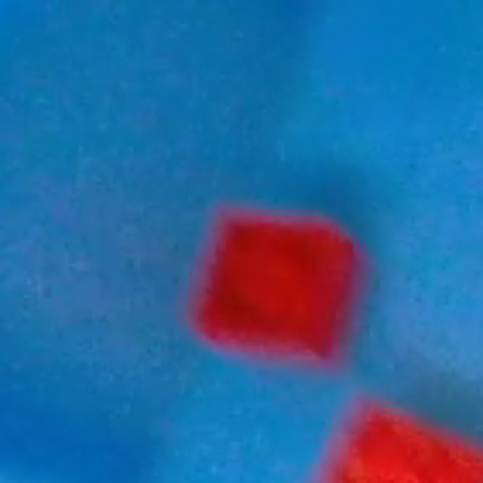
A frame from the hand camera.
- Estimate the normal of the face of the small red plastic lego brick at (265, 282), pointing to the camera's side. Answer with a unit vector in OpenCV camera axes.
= (-0.44, -0.27, -0.85)
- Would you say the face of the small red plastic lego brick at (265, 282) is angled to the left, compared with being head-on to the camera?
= Yes
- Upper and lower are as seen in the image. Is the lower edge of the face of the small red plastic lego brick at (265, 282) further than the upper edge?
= No
